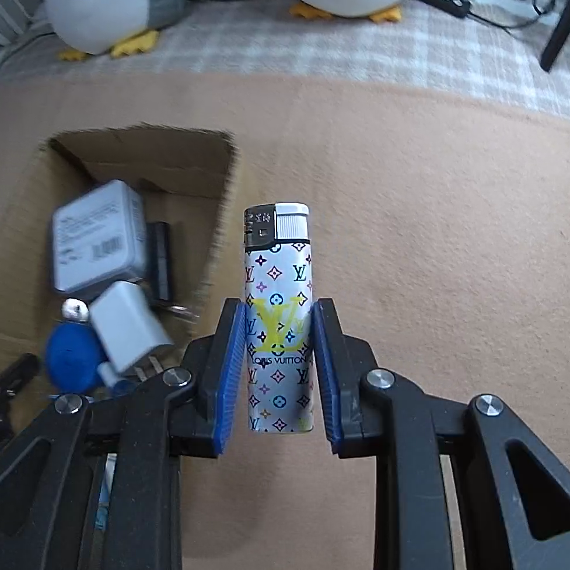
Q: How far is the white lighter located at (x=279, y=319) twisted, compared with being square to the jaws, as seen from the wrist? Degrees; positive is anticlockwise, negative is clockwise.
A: 0
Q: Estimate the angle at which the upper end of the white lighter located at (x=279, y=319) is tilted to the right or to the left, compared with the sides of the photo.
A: 0°.
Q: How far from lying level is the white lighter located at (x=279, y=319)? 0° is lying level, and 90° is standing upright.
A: 12°.
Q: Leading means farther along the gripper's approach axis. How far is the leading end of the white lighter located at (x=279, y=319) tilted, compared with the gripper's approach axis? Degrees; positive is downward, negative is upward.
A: -63
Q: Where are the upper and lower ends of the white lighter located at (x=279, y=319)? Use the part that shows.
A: (x=279, y=202) and (x=279, y=434)
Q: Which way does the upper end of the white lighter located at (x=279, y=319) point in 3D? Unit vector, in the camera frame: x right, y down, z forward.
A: [0.00, -1.00, 0.01]
